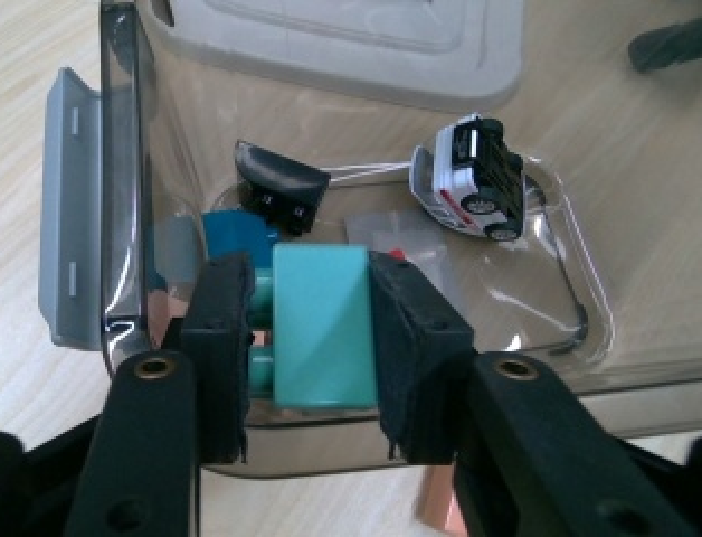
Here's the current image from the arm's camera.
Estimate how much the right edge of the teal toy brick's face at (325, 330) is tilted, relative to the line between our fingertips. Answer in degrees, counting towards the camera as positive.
-1
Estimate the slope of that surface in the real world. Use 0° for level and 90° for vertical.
8°.
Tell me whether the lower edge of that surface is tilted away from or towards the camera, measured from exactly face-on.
Towards the camera.
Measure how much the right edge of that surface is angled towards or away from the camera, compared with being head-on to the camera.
8° away from the camera.
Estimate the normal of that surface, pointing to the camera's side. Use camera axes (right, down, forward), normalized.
(0.17, -0.48, -0.86)
